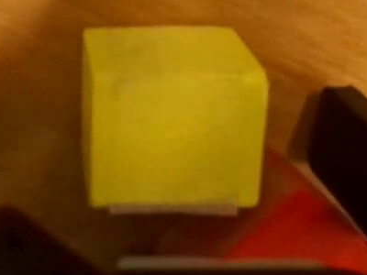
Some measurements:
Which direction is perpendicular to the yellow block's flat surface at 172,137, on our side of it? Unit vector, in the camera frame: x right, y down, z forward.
[0.18, 0.33, -0.92]

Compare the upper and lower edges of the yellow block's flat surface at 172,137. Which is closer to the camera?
upper

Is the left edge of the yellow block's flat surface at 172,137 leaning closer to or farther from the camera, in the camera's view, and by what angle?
10° closer

